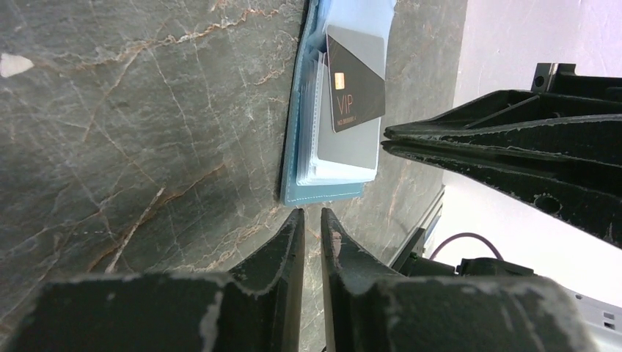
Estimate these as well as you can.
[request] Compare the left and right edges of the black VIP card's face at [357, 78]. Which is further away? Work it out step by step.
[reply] Normal (right, down, forward): (0.85, 0.08, -0.52)
Result: The right edge
